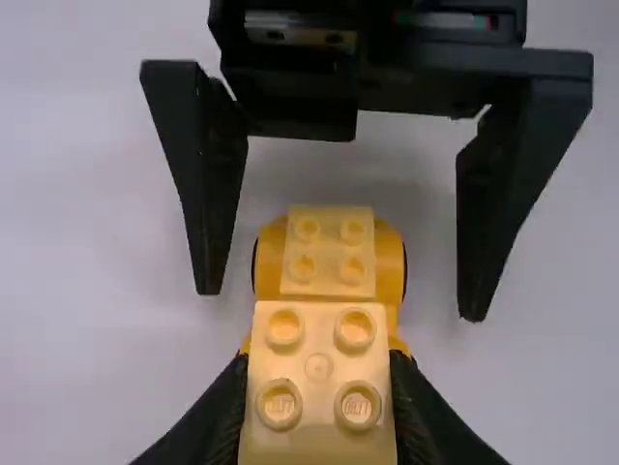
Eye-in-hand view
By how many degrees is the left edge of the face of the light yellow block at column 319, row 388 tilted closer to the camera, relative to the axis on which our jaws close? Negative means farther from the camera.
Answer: -1
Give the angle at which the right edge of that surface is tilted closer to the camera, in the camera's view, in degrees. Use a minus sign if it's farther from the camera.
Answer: 1
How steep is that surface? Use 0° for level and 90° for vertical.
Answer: 5°.
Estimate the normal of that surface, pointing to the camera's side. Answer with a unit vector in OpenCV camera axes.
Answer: x=-0.04, y=-0.50, z=-0.86
